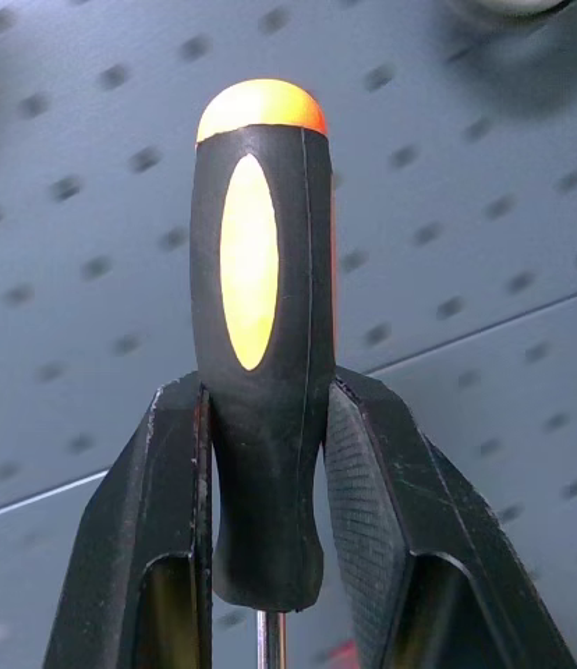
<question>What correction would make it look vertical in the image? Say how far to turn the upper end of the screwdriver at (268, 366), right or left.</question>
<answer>0°</answer>
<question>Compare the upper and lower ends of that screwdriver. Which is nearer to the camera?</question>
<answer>the upper end</answer>
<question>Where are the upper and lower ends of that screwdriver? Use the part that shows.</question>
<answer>(270, 79) and (265, 668)</answer>
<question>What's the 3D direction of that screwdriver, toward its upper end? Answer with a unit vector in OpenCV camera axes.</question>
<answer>x=0.01, y=-1.00, z=-0.10</answer>
